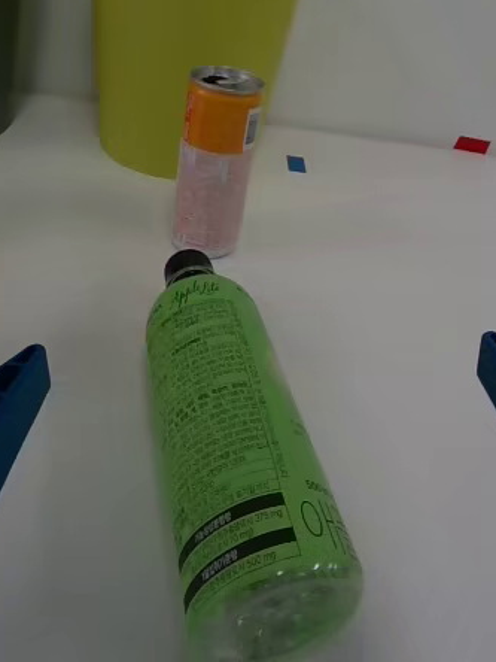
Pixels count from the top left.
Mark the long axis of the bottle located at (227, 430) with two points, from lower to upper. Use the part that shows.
(277, 658) and (187, 249)

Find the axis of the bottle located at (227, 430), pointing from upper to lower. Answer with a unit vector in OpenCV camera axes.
(0.22, 0.69, -0.69)

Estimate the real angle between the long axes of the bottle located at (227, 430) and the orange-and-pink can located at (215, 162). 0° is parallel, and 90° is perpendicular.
89°

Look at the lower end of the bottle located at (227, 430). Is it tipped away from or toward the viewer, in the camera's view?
toward

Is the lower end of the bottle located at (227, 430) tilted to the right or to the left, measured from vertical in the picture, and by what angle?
12° right

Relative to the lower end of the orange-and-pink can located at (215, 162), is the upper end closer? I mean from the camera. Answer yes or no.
yes

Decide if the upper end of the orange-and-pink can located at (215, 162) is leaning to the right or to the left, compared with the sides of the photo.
right

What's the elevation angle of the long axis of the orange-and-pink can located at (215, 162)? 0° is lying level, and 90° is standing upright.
89°

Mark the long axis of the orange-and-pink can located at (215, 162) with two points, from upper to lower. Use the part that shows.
(229, 67) and (202, 256)

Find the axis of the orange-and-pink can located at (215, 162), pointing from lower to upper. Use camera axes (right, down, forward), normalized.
(0.15, -0.74, -0.66)

